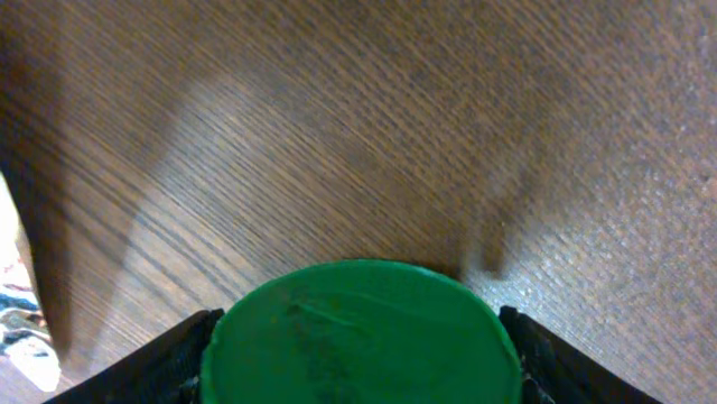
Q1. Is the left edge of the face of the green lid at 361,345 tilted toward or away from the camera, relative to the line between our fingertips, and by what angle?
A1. Toward by 3 degrees.

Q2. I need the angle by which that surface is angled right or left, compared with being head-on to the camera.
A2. Right by 4 degrees.

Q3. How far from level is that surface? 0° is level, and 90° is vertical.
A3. 63 degrees.

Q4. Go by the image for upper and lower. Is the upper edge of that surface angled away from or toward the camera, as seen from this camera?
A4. Away.

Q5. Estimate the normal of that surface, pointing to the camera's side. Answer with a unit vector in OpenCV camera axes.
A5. [0.06, -0.68, -0.73]

